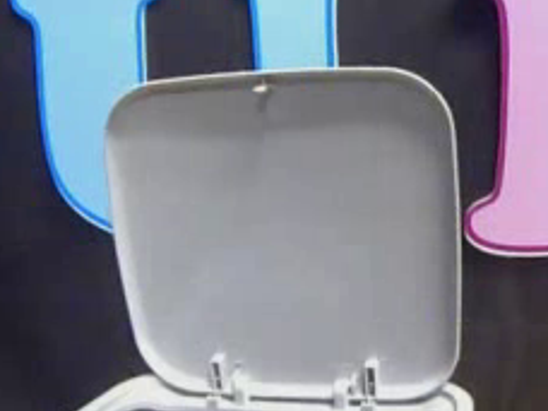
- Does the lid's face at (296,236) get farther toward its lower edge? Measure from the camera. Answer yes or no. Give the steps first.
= Normal (right, down, forward): [-0.28, 0.26, -0.93]
Result: yes
